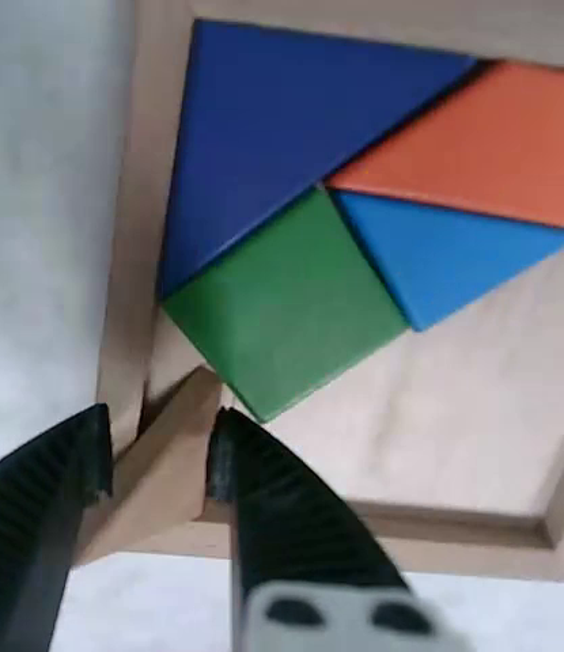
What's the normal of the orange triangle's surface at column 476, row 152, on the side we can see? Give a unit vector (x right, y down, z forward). (0.25, 0.24, -0.94)
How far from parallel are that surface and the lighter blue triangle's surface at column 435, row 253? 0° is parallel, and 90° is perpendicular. 3 deg.
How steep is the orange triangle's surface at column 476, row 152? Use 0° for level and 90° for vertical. 8 deg.
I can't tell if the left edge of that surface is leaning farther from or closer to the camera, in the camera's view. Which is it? Closer to the camera.
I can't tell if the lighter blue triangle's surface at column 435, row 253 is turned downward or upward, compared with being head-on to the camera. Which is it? Downward.
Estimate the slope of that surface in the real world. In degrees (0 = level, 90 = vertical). 6 deg.
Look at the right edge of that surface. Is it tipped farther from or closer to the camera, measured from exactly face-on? Farther from the camera.
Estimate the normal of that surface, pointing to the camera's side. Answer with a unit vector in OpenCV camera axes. (0.23, 0.29, -0.93)
